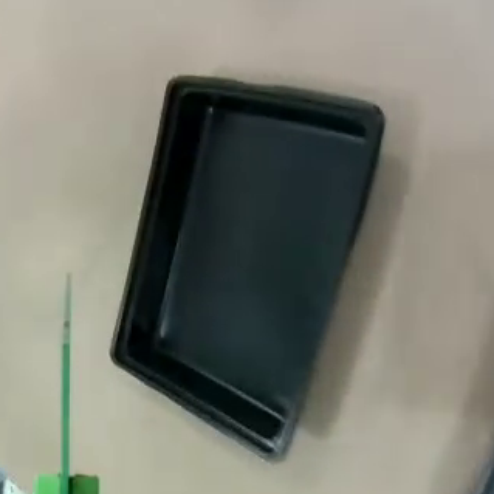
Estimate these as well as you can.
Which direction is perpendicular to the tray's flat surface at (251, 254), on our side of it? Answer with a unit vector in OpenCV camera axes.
[-0.54, -0.06, -0.84]

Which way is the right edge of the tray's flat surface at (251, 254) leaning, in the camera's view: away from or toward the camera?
toward

